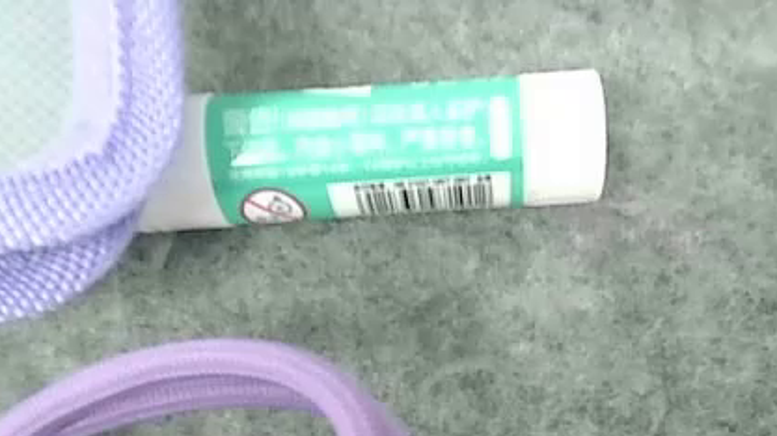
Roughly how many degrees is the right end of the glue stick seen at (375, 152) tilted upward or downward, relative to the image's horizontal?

Up by 5 degrees

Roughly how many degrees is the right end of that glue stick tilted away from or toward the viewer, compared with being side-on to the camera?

Toward by 8 degrees

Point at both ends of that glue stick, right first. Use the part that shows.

(607, 133) and (126, 172)

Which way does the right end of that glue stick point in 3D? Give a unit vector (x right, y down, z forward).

x=0.99, y=-0.10, z=-0.12

